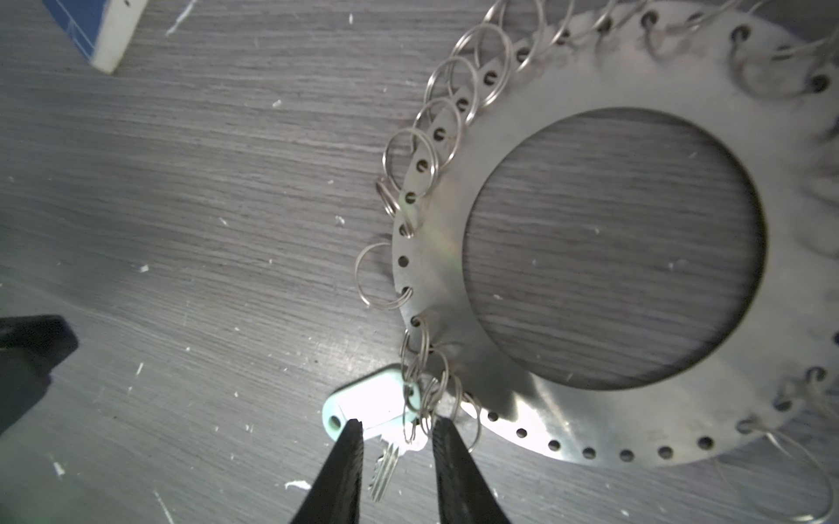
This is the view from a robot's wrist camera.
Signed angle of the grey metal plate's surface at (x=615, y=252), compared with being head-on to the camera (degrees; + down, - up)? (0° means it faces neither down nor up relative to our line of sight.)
6
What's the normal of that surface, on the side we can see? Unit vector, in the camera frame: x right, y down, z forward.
(-0.21, 0.12, -0.97)
